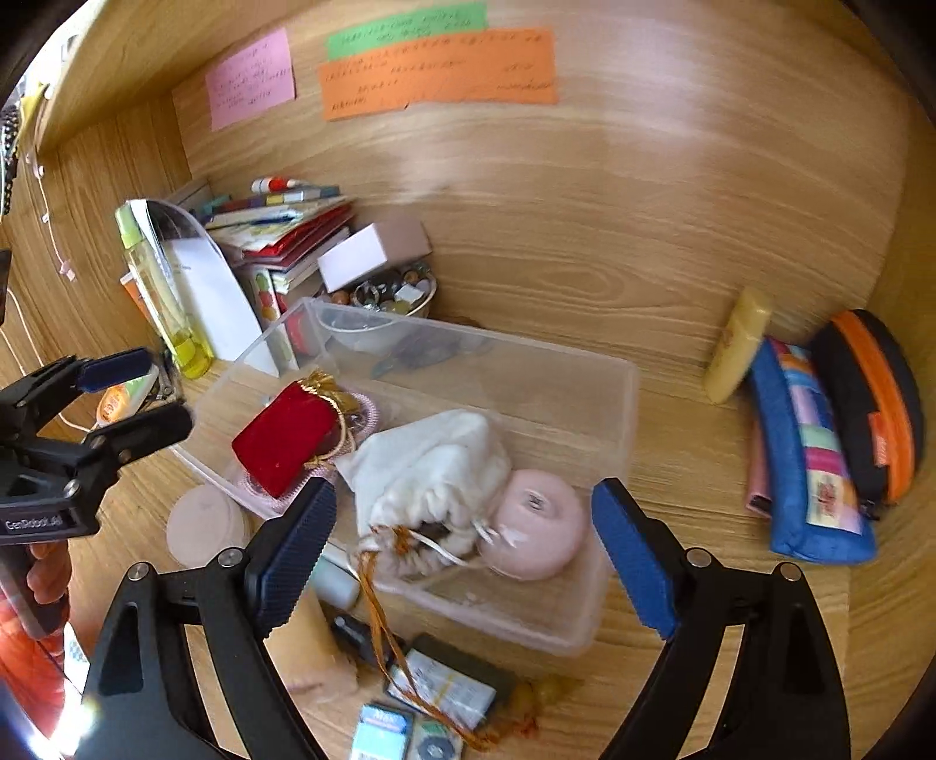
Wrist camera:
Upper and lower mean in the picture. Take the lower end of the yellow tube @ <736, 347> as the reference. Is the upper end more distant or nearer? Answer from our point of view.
Nearer.

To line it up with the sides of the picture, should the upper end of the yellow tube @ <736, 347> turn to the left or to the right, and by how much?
Turn it left by 24 deg.

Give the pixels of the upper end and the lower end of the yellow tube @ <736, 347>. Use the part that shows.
<758, 291> and <709, 402>

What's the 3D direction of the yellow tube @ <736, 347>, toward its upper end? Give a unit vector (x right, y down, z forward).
[-0.07, -0.72, -0.69]

